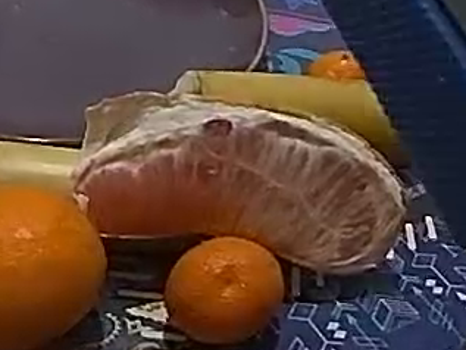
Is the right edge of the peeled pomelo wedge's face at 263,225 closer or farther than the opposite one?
farther
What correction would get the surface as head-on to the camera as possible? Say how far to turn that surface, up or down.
turn it up by 14°
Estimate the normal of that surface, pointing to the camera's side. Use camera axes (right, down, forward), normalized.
(0.11, 0.18, -0.98)
